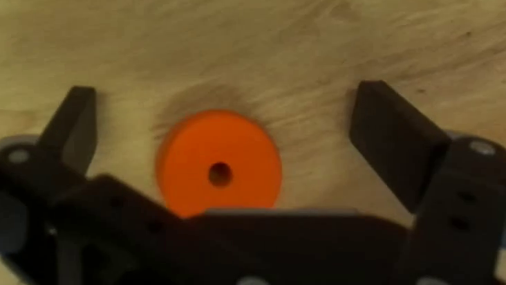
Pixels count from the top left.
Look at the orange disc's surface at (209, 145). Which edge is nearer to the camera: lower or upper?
upper

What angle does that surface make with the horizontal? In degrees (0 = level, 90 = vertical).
2 deg

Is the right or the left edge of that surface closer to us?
left

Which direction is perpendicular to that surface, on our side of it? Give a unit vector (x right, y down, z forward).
(0.29, 0.22, -0.93)

